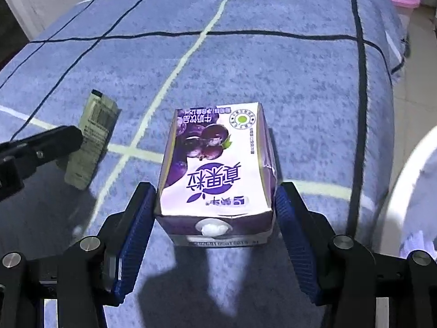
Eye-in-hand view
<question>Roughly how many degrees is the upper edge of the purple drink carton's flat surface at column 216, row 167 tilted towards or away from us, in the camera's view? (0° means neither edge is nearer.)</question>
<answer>35° away</answer>
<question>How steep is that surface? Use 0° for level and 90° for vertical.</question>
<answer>8°</answer>
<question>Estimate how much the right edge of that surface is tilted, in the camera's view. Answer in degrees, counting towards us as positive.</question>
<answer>8</answer>
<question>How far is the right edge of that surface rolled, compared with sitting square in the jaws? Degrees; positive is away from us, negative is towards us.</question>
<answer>-7</answer>
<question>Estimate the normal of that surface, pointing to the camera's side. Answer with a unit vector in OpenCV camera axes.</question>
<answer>(-0.10, -0.59, -0.80)</answer>
